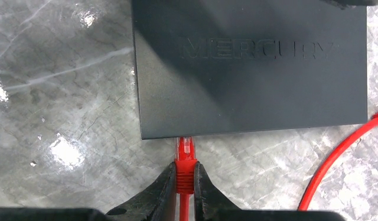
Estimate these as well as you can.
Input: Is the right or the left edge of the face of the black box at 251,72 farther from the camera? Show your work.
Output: Normal (right, down, forward): x=0.22, y=-0.06, z=-0.97
Result: Right.
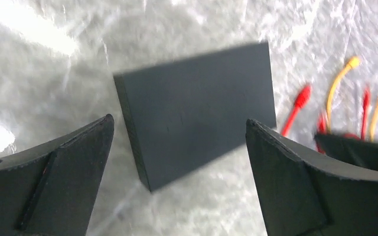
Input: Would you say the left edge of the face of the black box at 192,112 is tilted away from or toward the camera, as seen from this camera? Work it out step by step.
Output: Normal (right, down, forward): x=0.54, y=0.17, z=-0.83
Result: Toward.
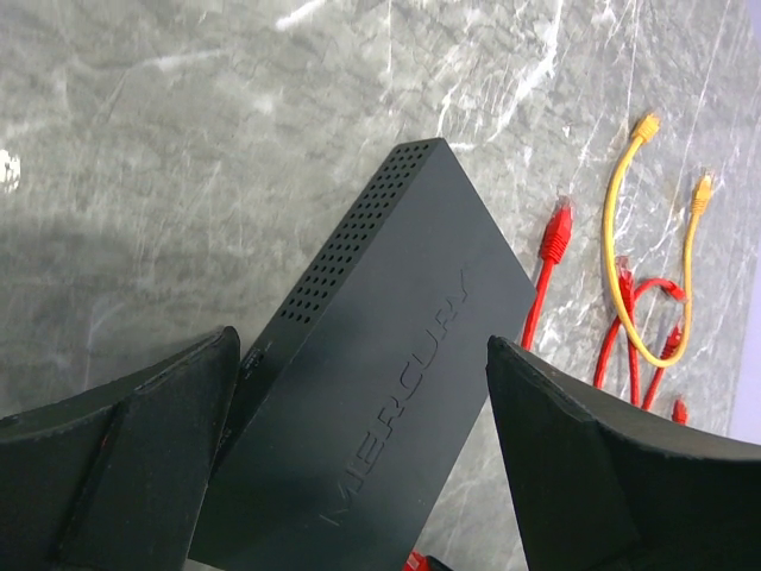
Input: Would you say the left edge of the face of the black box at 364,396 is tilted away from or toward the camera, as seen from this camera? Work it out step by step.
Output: Normal (right, down, forward): x=0.65, y=0.07, z=-0.76
Result: Toward.
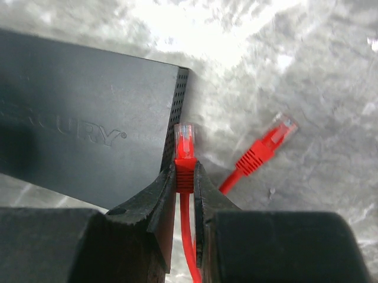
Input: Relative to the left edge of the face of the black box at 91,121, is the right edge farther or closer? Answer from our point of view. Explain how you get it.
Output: Normal (right, down, forward): x=-0.23, y=0.25, z=-0.94
Result: Closer.
